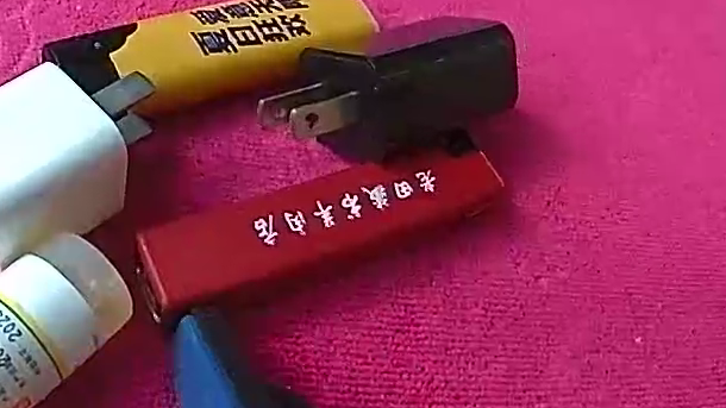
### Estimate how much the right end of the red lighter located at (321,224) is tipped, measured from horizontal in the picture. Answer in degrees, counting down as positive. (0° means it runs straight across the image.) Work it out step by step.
Ends: right (495,158); left (142,282)
Result: -19

